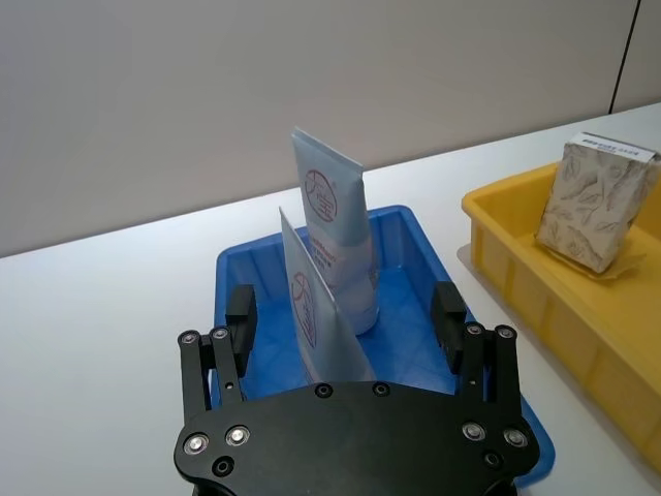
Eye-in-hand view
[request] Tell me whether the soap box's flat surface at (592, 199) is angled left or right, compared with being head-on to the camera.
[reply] Left.
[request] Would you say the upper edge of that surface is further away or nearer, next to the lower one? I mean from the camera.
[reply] Nearer.
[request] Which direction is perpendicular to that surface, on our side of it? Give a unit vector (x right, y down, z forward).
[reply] x=-0.85, y=0.33, z=-0.41
